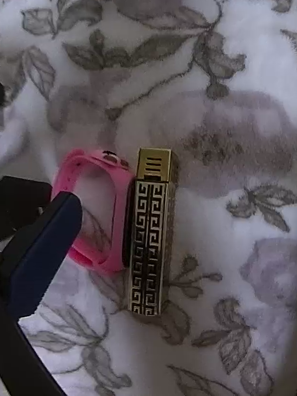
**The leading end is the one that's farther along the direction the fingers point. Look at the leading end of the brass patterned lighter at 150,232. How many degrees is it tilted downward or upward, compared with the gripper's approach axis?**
Up by 55°.

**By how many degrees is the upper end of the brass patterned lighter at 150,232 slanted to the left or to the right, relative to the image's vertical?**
Right by 5°.

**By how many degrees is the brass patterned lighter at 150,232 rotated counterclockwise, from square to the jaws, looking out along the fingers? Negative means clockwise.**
-5

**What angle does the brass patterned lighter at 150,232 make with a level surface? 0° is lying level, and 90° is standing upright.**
2°.

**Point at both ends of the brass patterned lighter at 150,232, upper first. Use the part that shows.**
159,148 and 145,316

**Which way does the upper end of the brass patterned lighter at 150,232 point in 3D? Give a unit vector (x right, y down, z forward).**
[0.11, -0.99, 0.03]

